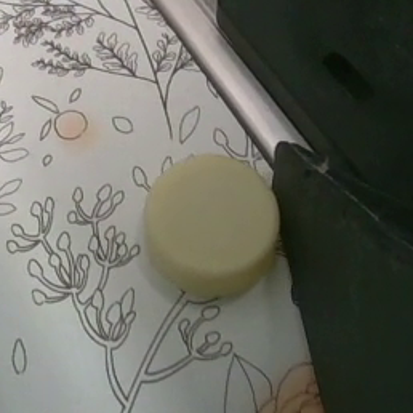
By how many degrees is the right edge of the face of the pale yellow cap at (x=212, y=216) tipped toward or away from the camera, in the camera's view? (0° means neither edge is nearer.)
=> 1° away
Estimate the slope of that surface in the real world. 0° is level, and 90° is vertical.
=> 2°
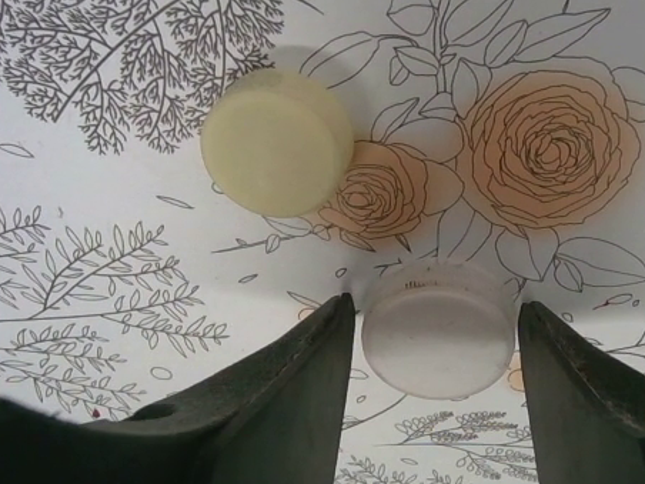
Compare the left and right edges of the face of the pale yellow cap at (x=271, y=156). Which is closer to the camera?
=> Right
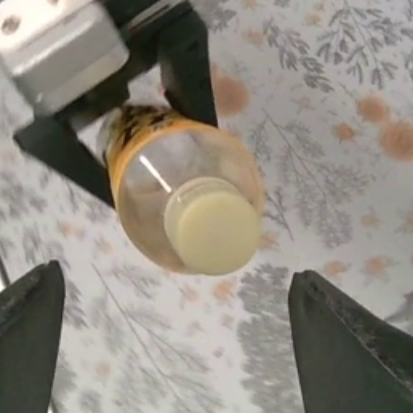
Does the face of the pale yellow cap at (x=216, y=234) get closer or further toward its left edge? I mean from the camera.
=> Closer
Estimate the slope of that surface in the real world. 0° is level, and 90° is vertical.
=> 36°
